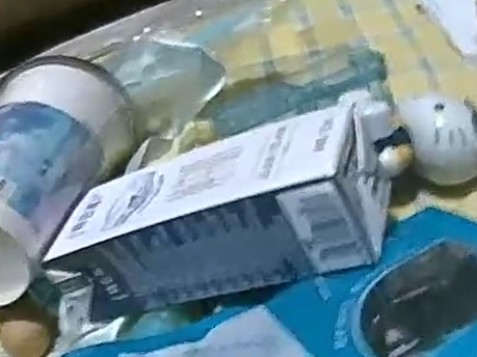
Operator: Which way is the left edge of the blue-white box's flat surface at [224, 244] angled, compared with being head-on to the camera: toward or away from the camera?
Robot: away from the camera
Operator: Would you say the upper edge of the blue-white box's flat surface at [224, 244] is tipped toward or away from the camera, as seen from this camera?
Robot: toward the camera
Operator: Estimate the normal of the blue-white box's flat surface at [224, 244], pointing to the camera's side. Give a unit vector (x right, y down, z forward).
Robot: (-0.28, 0.53, -0.80)
